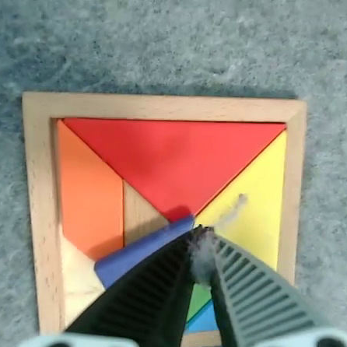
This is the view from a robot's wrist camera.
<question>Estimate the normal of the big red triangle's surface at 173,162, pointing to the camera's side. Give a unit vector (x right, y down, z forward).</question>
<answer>x=0.10, y=0.12, z=-0.99</answer>
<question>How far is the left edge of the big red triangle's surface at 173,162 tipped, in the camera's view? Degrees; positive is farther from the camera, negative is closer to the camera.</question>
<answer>-6</answer>
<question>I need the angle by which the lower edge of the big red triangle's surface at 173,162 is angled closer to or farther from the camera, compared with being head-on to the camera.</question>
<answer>5° farther.</answer>
